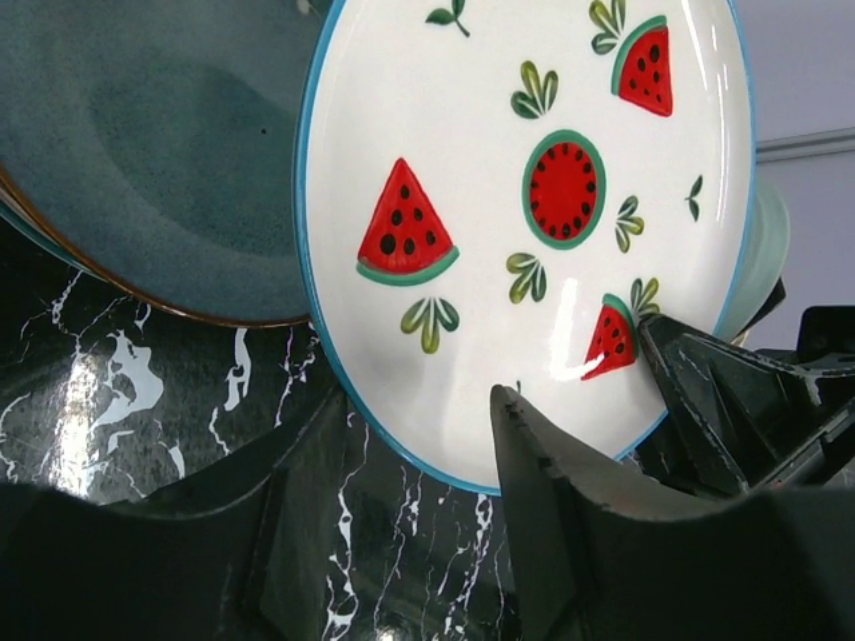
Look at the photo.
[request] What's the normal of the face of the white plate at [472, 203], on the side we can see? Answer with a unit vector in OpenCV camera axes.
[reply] (0.60, 0.23, -0.76)
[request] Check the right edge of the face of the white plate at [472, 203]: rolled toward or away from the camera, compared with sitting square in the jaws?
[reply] Away.
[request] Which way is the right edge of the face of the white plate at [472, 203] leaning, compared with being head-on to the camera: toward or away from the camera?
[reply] Away.
